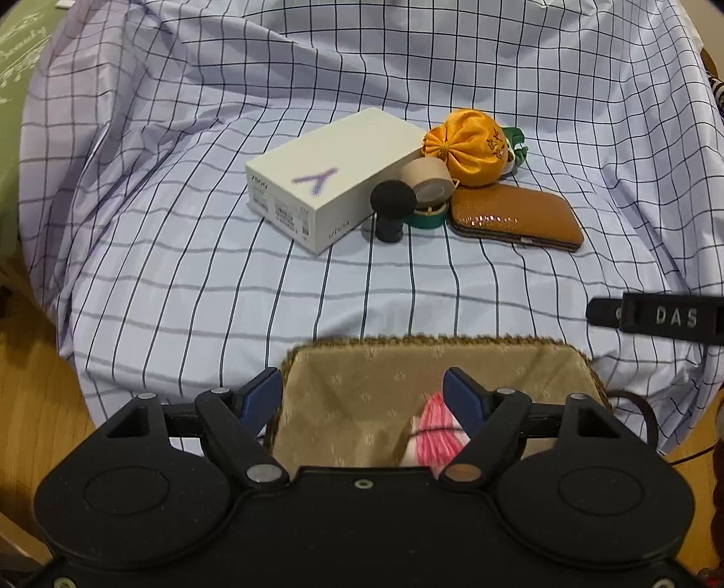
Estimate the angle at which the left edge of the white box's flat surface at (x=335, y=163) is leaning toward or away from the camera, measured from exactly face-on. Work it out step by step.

Normal (right, down, forward): (0.09, -0.56, -0.82)
Result: 4° toward the camera

